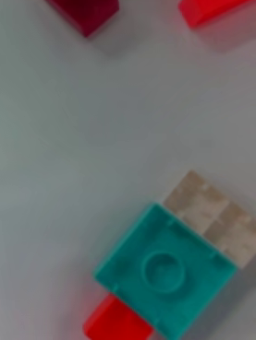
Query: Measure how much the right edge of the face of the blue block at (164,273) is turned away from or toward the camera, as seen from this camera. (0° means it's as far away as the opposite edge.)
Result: Away by 11 degrees.
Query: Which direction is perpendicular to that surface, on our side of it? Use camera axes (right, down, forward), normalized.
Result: x=0.15, y=-0.09, z=-0.99
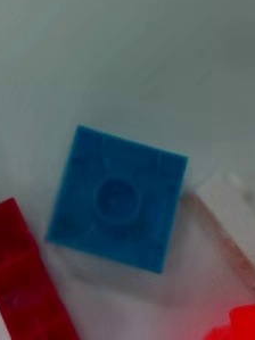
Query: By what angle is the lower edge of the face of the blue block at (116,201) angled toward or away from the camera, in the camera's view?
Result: Toward by 4 degrees.
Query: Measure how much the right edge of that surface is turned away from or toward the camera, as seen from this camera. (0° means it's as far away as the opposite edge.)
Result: Away by 9 degrees.
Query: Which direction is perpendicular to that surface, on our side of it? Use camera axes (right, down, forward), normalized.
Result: x=0.17, y=-0.11, z=-0.98
